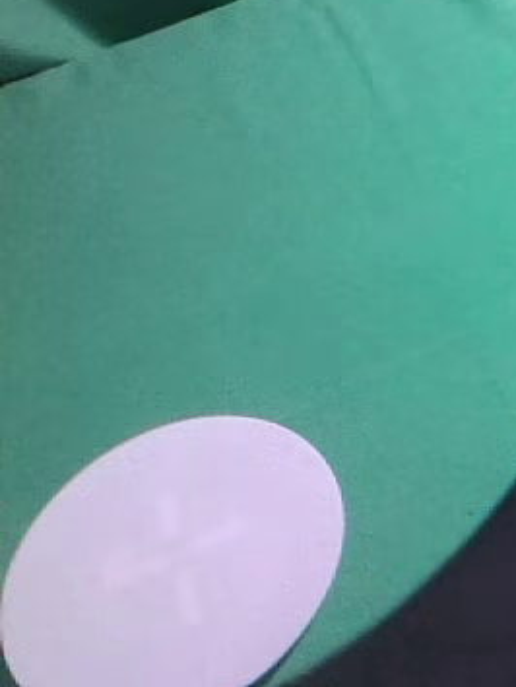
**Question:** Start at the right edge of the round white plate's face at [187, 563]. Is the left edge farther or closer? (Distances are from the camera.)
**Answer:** Farther

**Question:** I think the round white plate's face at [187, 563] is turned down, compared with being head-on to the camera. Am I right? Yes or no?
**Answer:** No

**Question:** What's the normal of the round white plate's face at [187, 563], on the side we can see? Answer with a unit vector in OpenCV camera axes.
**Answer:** (-0.29, -0.61, -0.73)

